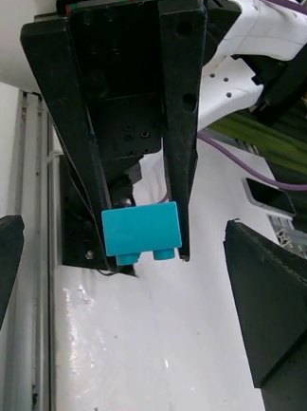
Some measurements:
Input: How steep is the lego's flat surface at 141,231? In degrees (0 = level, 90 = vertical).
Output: 50°.
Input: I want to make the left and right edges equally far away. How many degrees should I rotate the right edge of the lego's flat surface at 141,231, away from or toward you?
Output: Turn it away from me by 2°.
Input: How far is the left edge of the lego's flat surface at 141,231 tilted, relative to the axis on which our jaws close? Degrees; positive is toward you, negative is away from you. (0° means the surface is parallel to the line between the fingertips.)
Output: -2
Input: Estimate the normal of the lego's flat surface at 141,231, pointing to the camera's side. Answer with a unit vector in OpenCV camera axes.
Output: (0.00, 0.00, -1.00)
